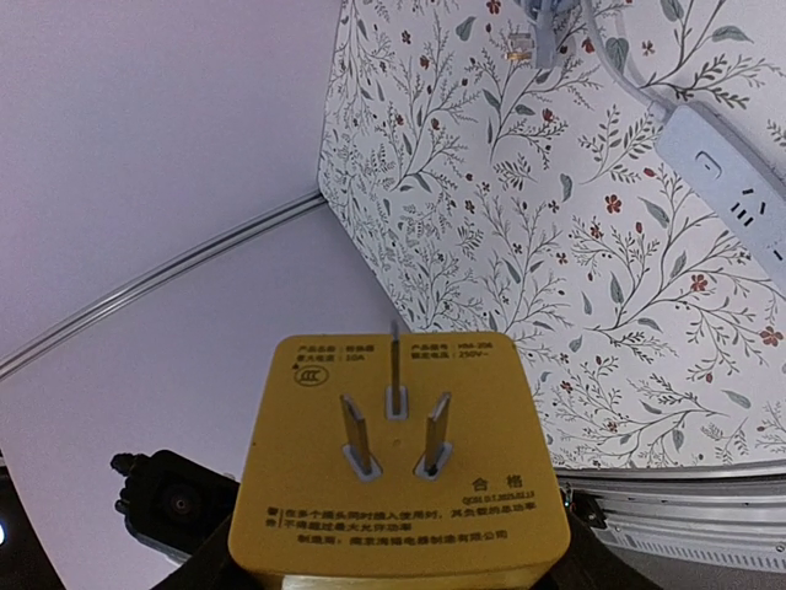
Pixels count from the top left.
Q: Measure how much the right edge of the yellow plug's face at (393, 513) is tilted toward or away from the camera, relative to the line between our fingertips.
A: 1 deg away from the camera
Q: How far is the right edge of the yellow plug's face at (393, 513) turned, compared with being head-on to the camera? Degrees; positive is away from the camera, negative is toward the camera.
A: 0
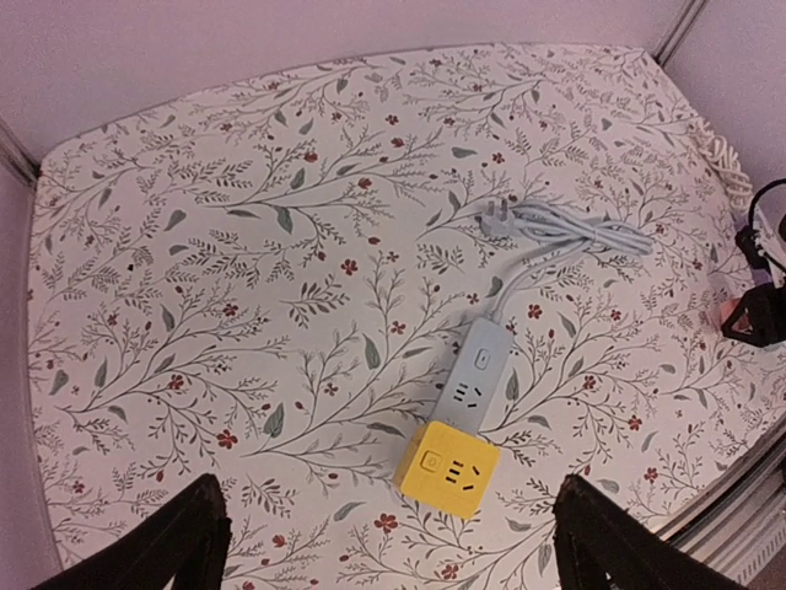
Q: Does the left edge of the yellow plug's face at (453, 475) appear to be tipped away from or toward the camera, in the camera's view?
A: toward the camera
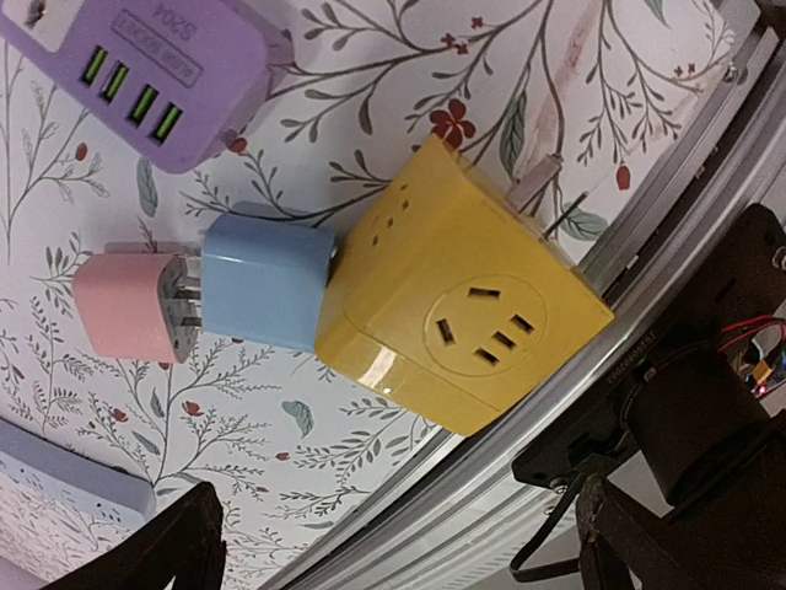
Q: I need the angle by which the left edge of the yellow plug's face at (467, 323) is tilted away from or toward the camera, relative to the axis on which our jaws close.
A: 1 deg toward the camera
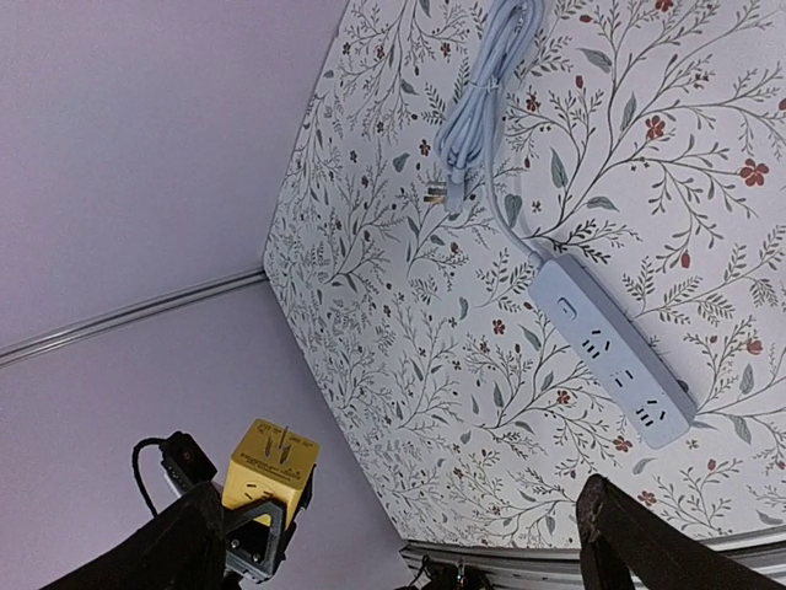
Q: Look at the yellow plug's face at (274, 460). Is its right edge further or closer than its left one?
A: further
